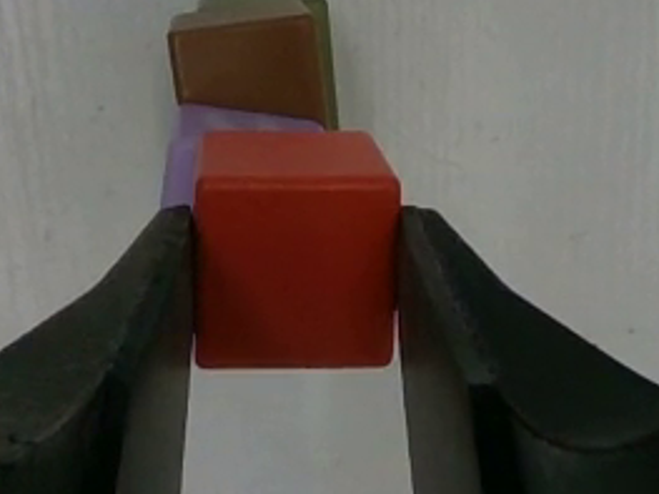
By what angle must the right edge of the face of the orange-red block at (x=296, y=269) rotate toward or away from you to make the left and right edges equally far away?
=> Turn it toward me by 4 degrees
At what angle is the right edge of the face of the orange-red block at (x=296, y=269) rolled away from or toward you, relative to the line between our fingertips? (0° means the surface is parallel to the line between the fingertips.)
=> Away by 5 degrees
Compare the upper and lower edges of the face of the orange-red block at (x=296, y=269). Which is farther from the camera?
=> Lower
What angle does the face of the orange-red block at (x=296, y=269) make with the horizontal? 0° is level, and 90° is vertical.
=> 1 degree
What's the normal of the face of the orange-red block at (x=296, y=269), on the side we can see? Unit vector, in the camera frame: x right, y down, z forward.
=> (0.10, 0.33, -0.94)
